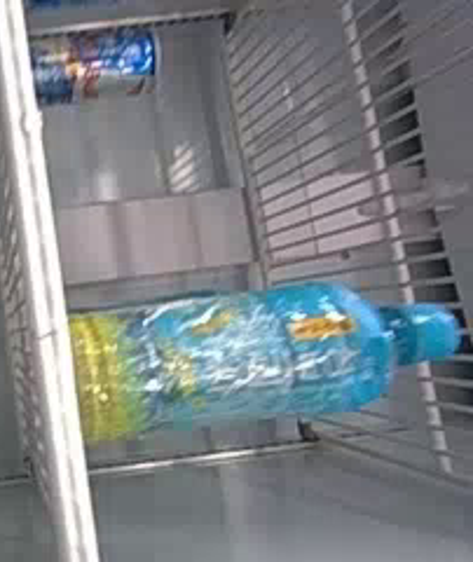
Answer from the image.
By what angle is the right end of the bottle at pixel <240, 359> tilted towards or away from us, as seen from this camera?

29° away.

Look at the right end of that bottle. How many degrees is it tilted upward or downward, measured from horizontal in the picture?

6° up.

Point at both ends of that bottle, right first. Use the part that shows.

<460, 336> and <75, 376>

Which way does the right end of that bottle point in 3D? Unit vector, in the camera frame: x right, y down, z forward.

(0.88, -0.10, 0.46)

